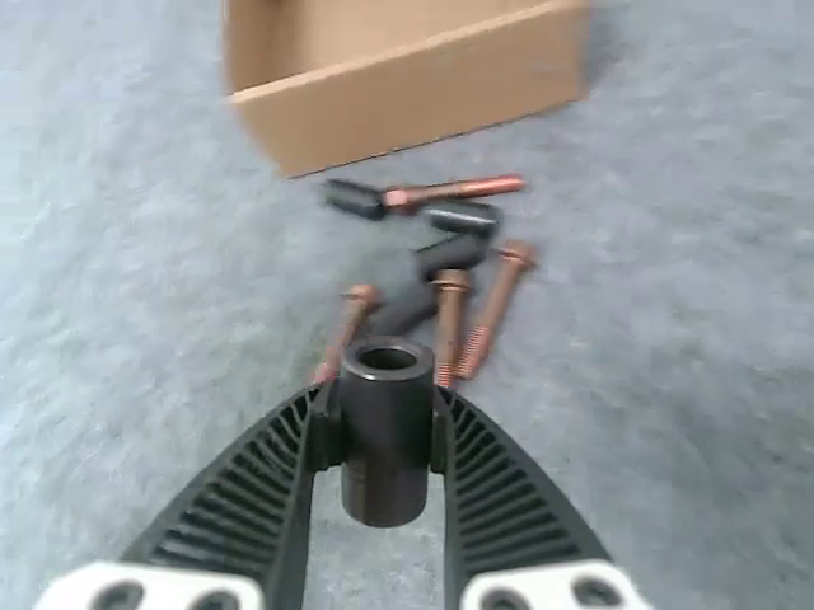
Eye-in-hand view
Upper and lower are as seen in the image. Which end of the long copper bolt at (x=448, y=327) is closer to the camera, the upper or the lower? The lower end.
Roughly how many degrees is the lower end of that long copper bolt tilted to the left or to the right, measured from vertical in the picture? 5 deg to the left.
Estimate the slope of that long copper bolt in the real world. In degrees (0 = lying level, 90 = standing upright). 6 deg.
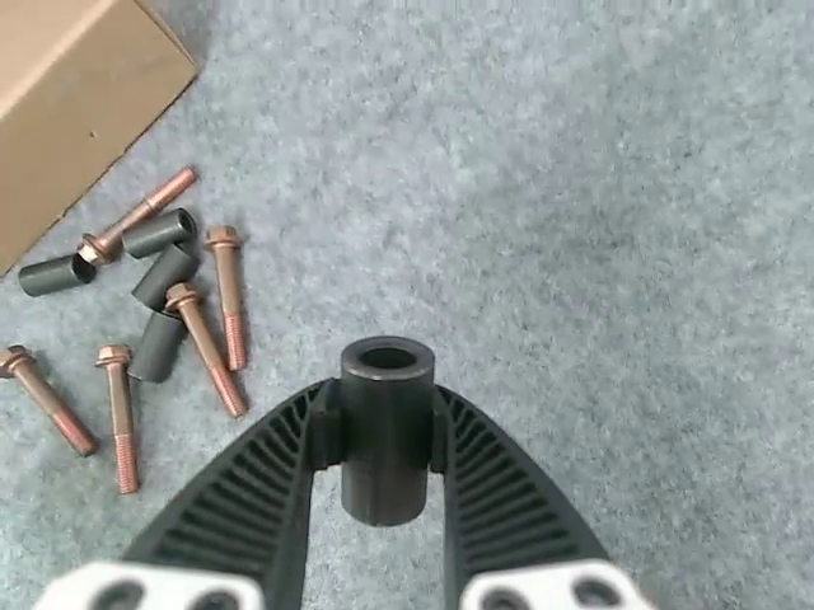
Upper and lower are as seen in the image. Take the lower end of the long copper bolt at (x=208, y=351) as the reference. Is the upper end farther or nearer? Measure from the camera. Farther.
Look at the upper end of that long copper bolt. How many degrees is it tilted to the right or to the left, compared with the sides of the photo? 26 deg to the left.
